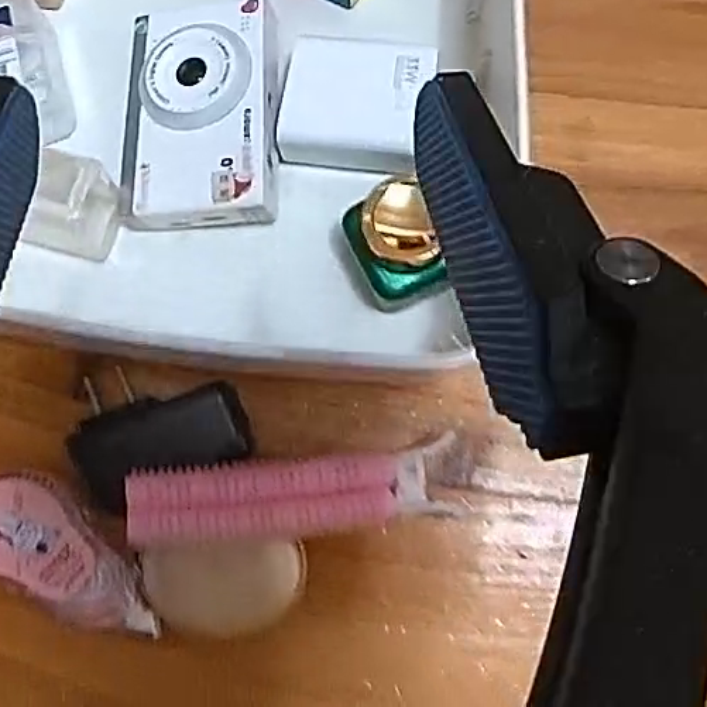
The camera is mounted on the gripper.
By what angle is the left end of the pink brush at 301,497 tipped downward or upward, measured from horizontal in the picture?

Down by 6°.

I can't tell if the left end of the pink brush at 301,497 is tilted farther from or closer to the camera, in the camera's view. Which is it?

Closer.

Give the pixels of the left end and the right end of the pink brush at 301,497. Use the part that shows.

125,509 and 476,469

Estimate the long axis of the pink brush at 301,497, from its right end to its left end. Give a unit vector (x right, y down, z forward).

(-0.96, 0.10, -0.27)

